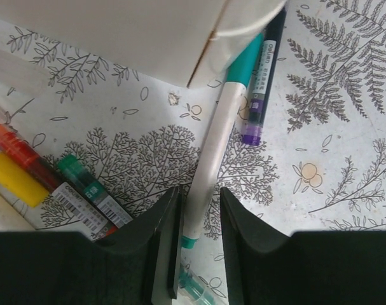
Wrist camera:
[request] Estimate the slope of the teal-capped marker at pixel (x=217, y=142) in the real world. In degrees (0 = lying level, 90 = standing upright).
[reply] 2 deg
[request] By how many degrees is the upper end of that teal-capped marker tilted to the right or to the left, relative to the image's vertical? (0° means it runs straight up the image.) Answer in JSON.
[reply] {"direction": "right", "degrees": 18}
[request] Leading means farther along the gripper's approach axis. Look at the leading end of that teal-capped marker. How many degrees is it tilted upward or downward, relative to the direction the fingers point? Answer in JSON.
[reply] {"direction": "up", "degrees": 42}
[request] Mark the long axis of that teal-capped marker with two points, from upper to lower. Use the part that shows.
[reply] (x=252, y=32) and (x=182, y=247)
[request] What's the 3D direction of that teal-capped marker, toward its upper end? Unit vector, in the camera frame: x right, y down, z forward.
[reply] (0.31, -0.95, -0.03)
